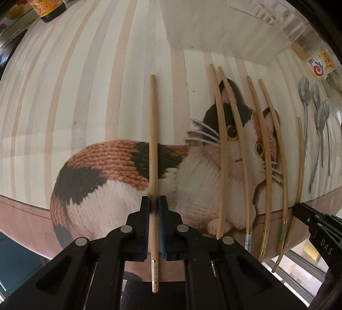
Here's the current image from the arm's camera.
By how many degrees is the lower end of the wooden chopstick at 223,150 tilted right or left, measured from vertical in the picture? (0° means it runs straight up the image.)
Right by 3°.

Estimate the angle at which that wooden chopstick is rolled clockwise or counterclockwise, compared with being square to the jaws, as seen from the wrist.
Counterclockwise by 2°.

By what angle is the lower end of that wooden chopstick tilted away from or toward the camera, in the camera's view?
Toward by 6°.

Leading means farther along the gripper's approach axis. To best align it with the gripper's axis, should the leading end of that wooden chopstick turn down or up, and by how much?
Turn it down by 74°.

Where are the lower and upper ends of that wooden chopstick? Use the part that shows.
219,239 and 210,63

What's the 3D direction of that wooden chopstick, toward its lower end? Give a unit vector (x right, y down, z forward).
[0.02, 1.00, -0.06]

